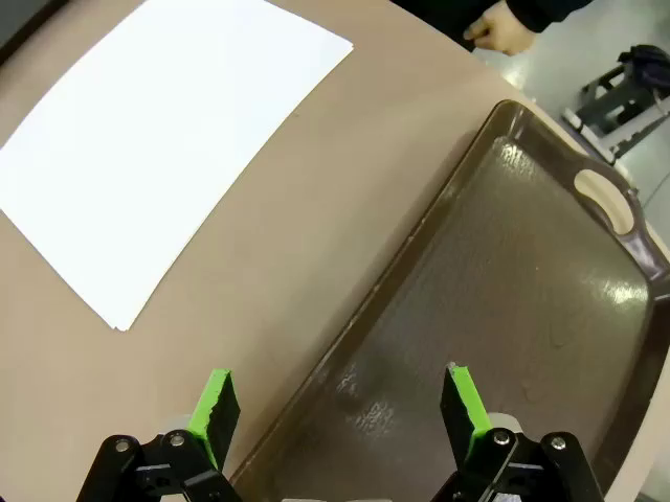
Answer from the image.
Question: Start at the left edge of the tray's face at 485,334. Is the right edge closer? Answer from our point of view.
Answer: No

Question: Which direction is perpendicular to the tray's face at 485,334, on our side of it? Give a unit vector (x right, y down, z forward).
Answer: (0.13, -0.21, -0.97)

